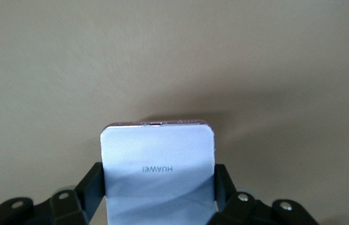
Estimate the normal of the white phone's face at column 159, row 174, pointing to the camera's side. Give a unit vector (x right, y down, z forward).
[-0.02, 0.12, -0.99]

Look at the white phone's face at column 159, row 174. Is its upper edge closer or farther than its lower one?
Closer

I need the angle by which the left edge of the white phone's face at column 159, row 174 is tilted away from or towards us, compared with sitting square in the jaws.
1° away from us

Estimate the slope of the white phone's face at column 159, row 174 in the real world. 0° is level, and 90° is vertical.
2°

